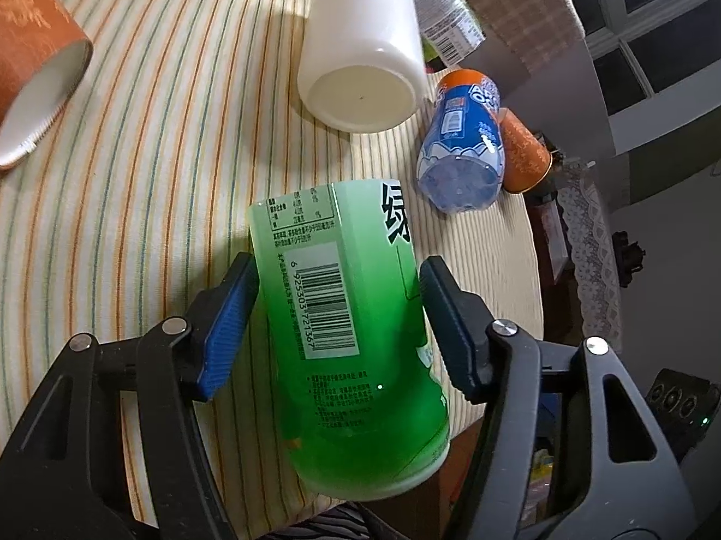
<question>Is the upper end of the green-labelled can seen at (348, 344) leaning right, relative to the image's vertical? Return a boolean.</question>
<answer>false</answer>
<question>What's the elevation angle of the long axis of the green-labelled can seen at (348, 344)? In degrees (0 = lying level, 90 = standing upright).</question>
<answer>3 degrees</answer>
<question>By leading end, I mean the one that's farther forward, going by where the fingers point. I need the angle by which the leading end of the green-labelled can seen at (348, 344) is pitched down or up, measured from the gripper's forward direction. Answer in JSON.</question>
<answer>{"direction": "up", "degrees": 60}</answer>
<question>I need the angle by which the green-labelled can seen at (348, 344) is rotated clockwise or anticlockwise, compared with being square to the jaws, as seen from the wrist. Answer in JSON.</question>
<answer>{"direction": "anticlockwise", "degrees": 9}</answer>
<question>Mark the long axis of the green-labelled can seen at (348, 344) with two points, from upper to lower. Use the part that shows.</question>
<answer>(326, 184) and (373, 499)</answer>
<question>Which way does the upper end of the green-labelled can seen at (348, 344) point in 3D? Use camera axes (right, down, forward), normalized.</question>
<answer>(-0.15, -0.99, -0.03)</answer>
